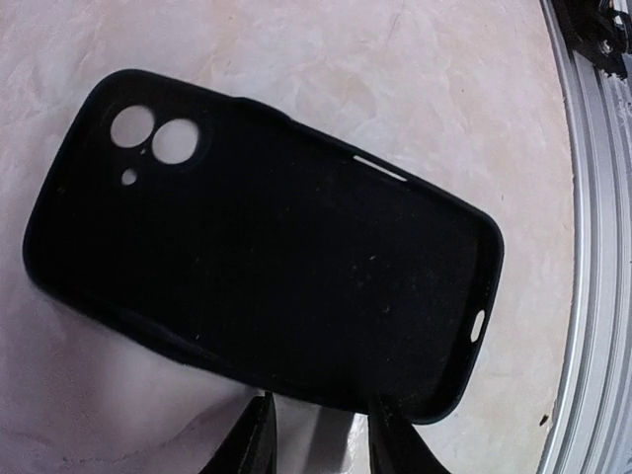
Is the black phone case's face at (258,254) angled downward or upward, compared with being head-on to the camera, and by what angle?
Up by 6 degrees.
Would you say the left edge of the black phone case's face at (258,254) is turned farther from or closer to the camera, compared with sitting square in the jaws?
Closer.
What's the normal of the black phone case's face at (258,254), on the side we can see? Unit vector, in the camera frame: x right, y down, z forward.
x=0.21, y=-0.15, z=-0.97
